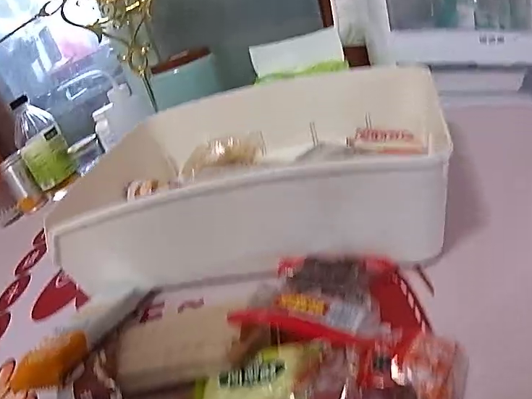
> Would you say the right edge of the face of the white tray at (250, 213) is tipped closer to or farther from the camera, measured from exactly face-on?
closer
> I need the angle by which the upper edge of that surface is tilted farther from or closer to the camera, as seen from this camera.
38° closer
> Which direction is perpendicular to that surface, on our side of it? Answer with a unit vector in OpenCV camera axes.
[-0.19, 0.58, -0.79]
